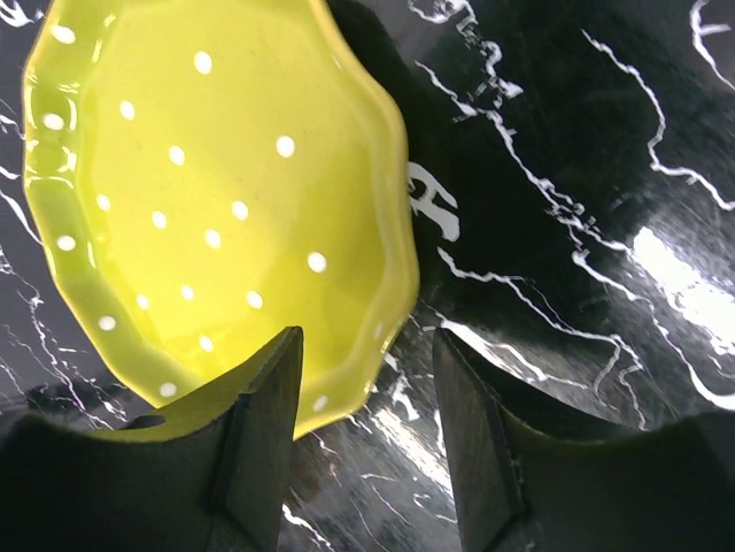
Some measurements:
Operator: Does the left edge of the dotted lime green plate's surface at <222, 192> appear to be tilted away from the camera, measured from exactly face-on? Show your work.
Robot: Normal (right, down, forward): x=-0.42, y=0.27, z=-0.86
Result: Yes
